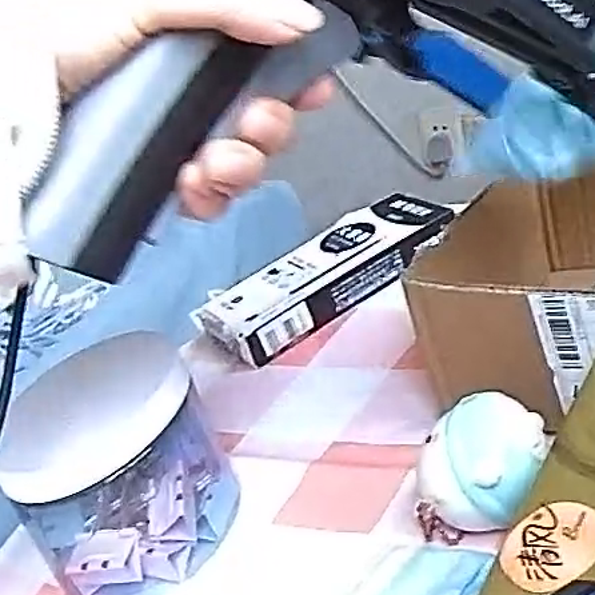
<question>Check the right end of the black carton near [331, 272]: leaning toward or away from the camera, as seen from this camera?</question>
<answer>away</answer>
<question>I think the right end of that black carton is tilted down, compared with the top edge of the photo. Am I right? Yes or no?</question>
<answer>no</answer>
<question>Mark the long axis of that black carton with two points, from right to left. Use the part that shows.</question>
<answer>[455, 193] and [211, 356]</answer>
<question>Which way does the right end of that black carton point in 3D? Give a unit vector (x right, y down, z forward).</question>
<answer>(0.79, -0.49, 0.36)</answer>
